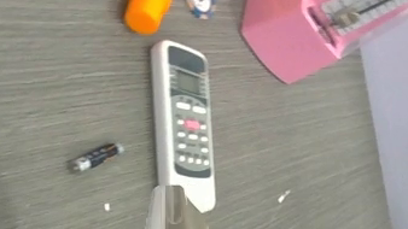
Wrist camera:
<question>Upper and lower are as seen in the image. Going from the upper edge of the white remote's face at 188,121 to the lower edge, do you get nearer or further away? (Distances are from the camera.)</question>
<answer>Nearer.</answer>
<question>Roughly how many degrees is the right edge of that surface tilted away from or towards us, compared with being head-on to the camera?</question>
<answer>Away by 48 degrees.</answer>
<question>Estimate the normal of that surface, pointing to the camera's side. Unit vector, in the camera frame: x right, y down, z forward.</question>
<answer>[0.75, -0.22, -0.62]</answer>
